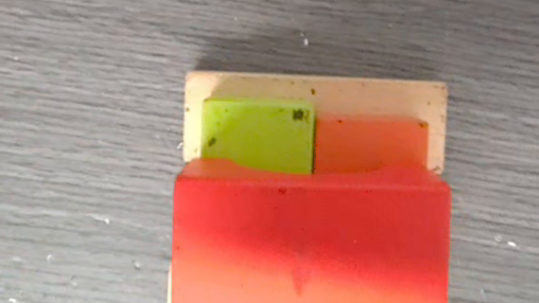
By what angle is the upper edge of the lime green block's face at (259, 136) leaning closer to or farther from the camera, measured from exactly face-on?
Farther from the camera by 2°
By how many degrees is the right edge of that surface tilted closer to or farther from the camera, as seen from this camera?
Closer to the camera by 7°
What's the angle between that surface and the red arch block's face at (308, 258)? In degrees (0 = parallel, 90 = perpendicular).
7°
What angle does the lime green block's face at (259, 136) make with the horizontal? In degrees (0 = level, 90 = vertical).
11°
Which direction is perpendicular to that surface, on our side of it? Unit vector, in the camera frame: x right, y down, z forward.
[-0.11, -0.02, -0.99]
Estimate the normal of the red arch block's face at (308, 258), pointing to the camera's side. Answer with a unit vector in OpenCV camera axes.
[-0.07, 0.09, -0.99]
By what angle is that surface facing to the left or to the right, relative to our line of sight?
To the left by 1°
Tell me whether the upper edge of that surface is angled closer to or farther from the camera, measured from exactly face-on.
Closer to the camera
